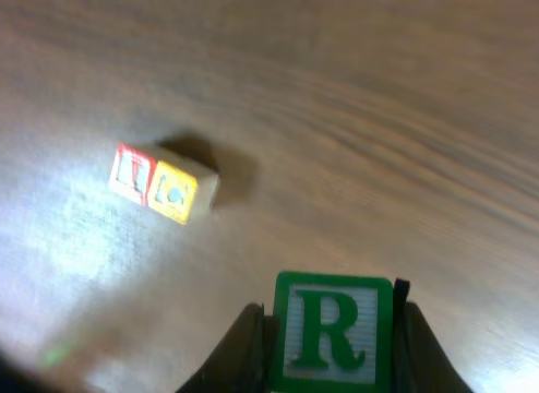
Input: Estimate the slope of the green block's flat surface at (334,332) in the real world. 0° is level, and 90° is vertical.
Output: 29°.
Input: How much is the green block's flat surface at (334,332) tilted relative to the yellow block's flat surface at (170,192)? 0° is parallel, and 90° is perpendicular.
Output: 28°.
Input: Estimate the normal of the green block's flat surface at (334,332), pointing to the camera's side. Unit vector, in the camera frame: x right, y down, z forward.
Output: (-0.18, -0.28, -0.94)
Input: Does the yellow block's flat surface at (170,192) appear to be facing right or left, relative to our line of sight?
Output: Left.
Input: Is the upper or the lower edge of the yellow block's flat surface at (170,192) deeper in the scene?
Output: Lower.
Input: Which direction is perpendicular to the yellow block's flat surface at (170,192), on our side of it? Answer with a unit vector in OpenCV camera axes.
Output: (-0.33, 0.19, -0.93)
